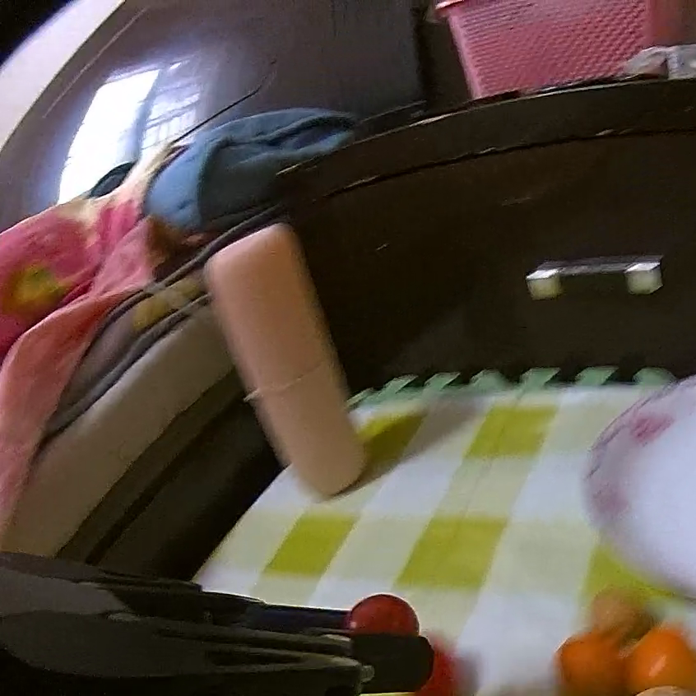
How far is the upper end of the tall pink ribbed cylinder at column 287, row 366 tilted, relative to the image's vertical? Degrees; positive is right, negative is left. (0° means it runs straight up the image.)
-21

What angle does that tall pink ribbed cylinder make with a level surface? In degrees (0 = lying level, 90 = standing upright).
84 degrees

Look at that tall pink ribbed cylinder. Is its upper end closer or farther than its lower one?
Closer

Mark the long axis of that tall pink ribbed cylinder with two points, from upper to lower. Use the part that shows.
column 243, row 237 and column 341, row 492

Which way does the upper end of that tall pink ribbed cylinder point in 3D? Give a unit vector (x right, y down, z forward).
(-0.34, -0.89, -0.30)

